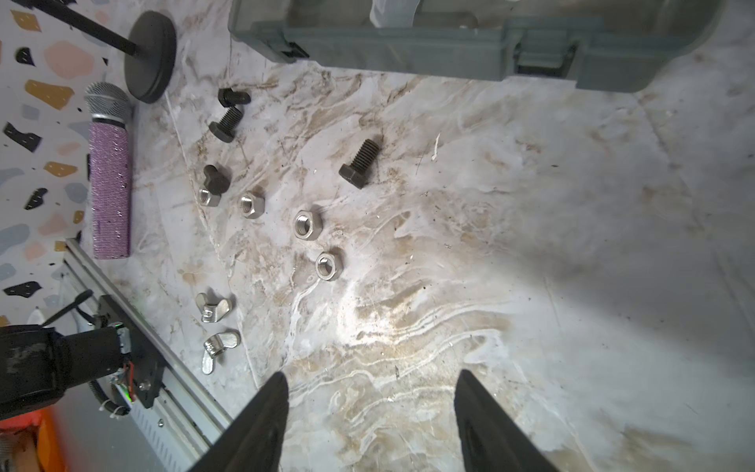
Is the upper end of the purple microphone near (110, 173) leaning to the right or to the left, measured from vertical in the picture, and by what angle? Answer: 0 degrees
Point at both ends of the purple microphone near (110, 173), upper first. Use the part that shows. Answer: (111, 83) and (109, 258)
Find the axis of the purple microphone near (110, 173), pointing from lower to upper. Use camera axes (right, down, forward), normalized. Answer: x=0.05, y=-1.00, z=-0.04
